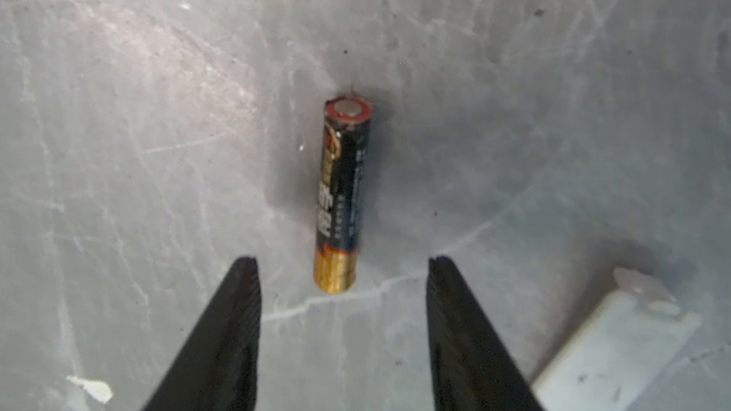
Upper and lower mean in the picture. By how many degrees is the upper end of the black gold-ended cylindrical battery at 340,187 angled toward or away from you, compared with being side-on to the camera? Toward by 37°.
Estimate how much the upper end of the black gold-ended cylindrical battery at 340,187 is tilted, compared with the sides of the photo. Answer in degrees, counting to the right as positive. 5
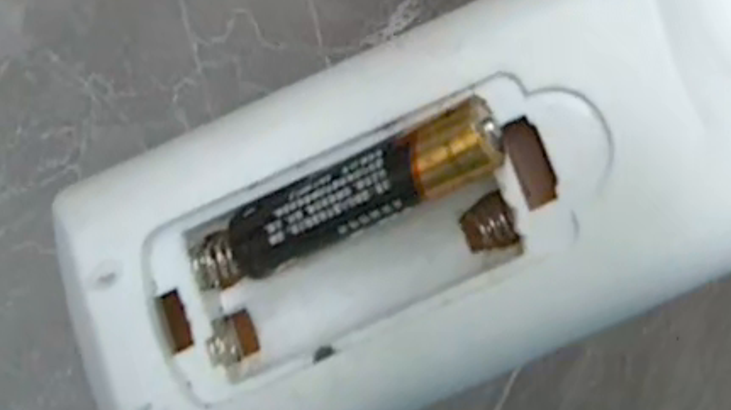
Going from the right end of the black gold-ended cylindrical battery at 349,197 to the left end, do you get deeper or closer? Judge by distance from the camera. Deeper.
